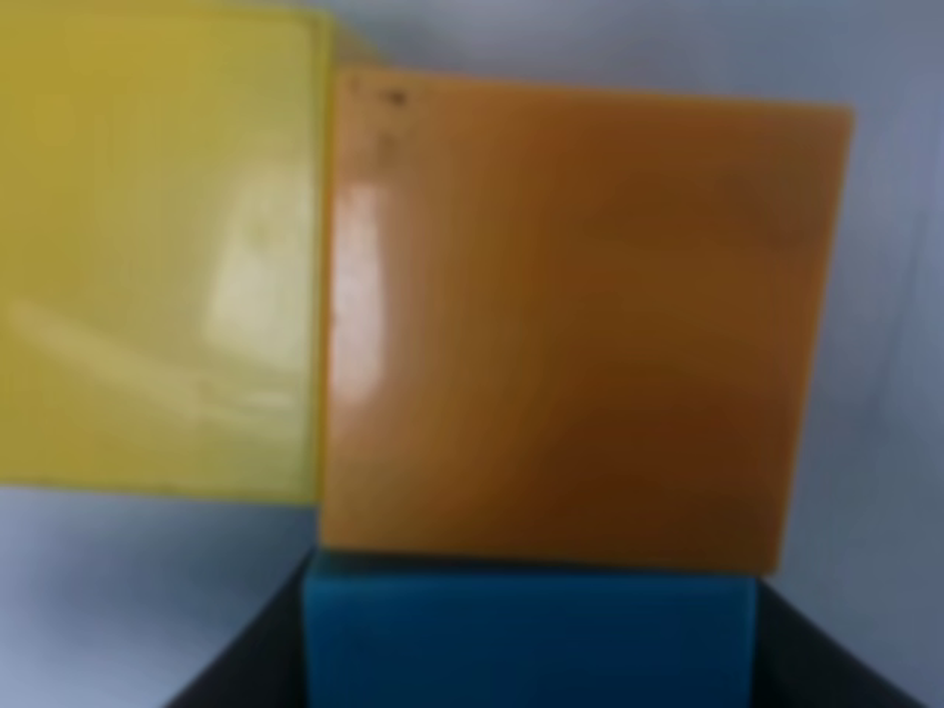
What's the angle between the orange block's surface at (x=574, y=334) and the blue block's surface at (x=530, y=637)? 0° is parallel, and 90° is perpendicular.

1 deg

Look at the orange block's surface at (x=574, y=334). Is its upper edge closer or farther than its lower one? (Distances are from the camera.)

Closer

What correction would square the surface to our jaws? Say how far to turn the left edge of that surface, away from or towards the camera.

Turn it towards the camera by 1 deg

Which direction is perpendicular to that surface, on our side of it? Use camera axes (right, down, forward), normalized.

(-0.01, 0.26, -0.97)

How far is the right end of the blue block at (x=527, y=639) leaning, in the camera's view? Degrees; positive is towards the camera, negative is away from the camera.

-3

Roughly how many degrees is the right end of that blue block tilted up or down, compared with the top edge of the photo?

0 deg

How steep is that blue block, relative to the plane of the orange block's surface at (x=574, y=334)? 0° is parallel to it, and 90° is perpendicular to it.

0 deg

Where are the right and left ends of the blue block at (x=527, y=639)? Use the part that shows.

(x=760, y=638) and (x=302, y=641)

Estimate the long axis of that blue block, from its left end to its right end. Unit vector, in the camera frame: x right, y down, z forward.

(1.00, -0.01, -0.01)

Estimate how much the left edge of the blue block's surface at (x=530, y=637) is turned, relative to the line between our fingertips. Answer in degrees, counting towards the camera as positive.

-1

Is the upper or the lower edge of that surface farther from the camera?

Lower

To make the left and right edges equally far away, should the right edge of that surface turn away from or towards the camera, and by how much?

Turn it towards the camera by 4 deg

